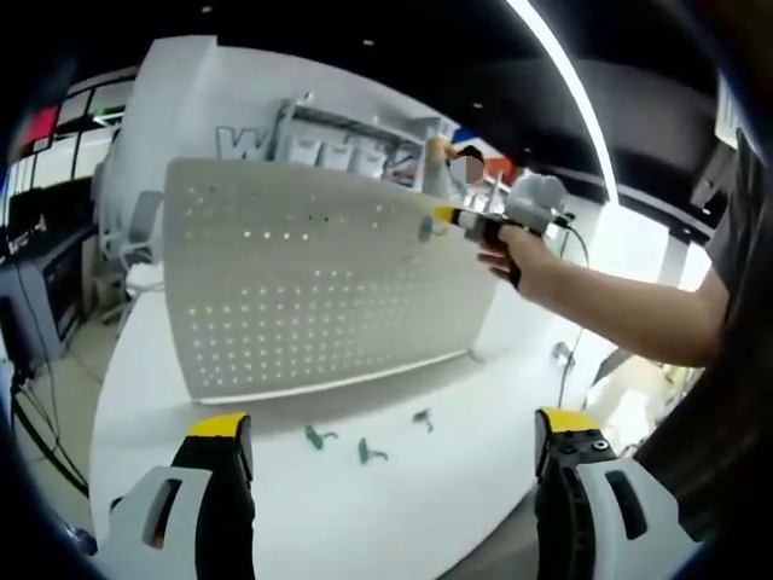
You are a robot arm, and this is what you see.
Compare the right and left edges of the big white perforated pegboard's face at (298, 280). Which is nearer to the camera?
Left
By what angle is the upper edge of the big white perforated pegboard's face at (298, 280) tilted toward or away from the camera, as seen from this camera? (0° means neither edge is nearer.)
Toward by 23 degrees
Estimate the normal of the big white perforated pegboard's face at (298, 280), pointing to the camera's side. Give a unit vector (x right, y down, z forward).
(0.53, 0.41, -0.74)
